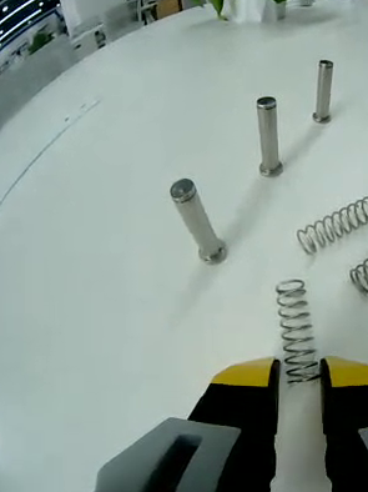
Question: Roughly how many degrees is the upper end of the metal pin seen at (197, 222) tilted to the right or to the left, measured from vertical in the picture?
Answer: 26° left

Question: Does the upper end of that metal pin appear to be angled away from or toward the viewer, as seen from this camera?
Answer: Toward

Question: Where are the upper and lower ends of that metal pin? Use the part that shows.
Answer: (177, 181) and (218, 262)

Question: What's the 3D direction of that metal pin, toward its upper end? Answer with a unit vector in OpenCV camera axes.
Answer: x=-0.35, y=-0.50, z=-0.79

